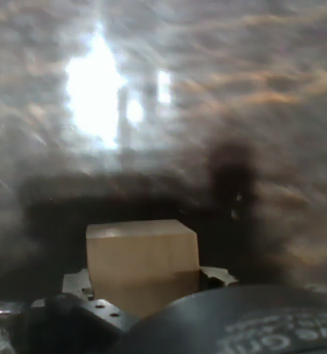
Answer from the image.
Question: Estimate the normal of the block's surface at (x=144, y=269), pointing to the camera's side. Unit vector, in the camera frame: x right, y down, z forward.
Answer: x=0.17, y=-0.06, z=-0.98

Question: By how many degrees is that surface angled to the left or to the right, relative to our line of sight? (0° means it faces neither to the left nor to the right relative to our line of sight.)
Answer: 7 degrees to the right

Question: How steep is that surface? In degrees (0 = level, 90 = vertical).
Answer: 9 degrees

